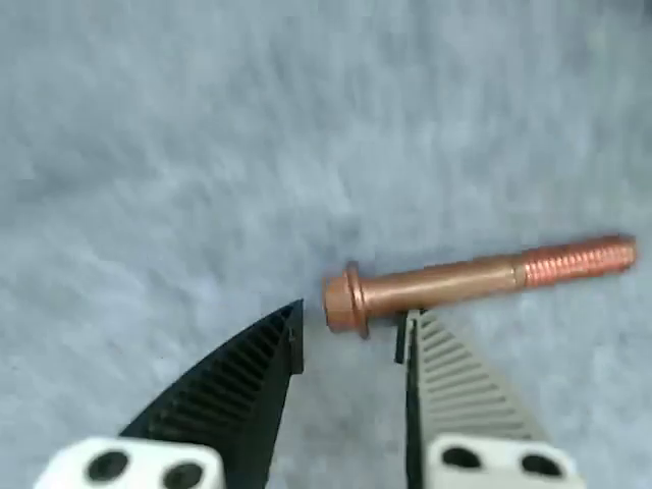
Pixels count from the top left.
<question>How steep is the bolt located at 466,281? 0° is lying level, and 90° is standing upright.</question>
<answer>2 degrees.</answer>
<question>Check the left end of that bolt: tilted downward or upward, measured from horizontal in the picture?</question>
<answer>Downward.</answer>
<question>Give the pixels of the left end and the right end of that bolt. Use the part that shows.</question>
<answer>323,307 and 637,250</answer>
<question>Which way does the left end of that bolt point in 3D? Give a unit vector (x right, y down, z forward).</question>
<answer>x=-0.98, y=0.19, z=0.06</answer>
